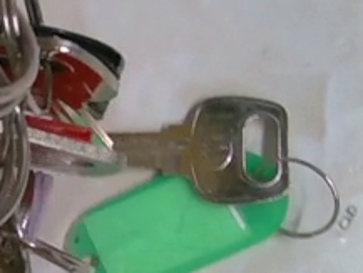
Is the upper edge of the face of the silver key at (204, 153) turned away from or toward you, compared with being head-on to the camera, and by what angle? Away by 15 deg
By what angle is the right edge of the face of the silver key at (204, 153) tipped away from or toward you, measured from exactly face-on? 0 deg
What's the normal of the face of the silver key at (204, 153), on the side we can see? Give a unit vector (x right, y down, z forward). [-0.02, -0.29, -0.96]
